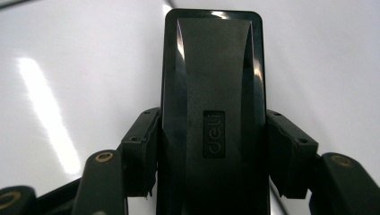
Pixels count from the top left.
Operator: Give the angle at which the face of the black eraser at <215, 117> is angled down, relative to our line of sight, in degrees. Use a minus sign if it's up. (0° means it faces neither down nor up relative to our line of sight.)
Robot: -6
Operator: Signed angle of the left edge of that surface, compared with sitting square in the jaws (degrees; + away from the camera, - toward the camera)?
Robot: -1
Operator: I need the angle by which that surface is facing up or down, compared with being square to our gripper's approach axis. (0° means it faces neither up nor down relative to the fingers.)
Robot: 26 degrees up.
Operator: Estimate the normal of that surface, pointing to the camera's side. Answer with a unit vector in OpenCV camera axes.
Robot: x=0.03, y=-0.15, z=-0.99
